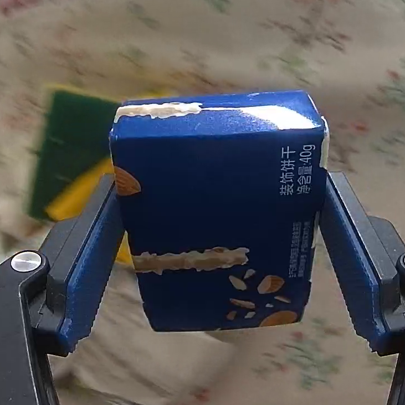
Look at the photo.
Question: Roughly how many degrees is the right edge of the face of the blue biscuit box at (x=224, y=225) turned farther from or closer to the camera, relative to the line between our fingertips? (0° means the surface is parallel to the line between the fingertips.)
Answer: Farther by 4°

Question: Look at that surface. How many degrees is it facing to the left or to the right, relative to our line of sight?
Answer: Right by 4°

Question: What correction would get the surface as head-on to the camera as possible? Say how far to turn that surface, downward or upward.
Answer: Turn it up by 36°

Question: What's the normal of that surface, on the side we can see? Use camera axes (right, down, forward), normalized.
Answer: (0.00, 0.53, -0.85)

